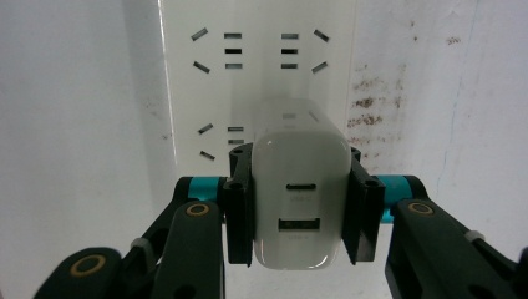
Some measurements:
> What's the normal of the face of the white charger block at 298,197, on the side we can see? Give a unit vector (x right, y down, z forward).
[0.05, 0.31, -0.95]
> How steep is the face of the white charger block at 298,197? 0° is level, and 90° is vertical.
3°
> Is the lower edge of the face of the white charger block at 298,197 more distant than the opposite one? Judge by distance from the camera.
yes
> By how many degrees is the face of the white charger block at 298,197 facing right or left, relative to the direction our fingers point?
right by 2°
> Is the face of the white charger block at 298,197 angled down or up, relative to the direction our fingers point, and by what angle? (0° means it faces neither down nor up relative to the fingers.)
0°
